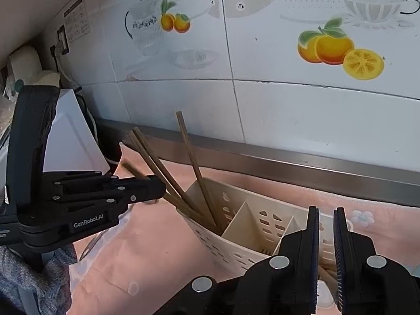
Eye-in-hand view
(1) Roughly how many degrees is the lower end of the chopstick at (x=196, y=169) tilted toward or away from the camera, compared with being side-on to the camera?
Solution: away from the camera by 10 degrees
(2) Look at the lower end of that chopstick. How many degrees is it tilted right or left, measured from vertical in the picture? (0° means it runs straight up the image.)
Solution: right by 20 degrees
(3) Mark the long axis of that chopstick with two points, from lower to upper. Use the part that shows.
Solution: (x=219, y=226) and (x=178, y=110)
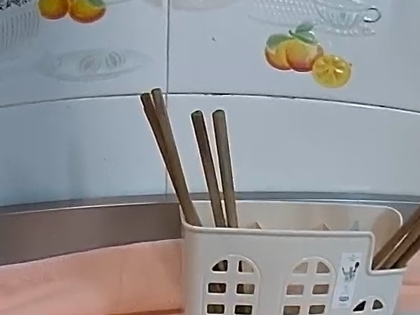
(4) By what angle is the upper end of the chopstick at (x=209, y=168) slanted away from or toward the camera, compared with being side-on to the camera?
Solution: toward the camera by 36 degrees
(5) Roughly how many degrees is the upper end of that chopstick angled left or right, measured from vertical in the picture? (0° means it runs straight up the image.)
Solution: left by 12 degrees
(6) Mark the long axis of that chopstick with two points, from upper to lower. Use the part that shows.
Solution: (x=196, y=110) and (x=221, y=227)
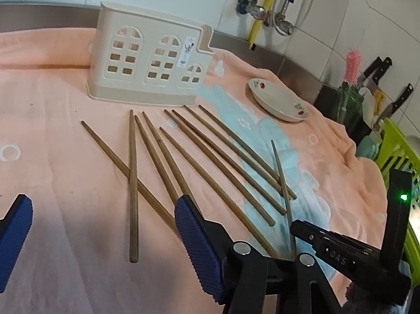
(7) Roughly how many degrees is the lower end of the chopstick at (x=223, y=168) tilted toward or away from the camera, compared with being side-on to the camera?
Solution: toward the camera by 16 degrees
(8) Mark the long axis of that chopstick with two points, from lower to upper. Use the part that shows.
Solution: (x=274, y=225) and (x=169, y=114)
